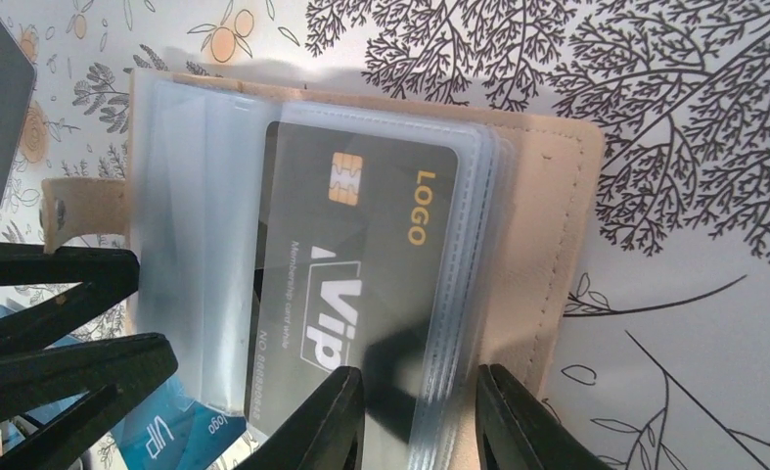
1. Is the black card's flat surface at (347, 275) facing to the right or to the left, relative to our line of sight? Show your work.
Normal (right, down, forward): x=-0.54, y=0.10, z=-0.83
Result: to the left
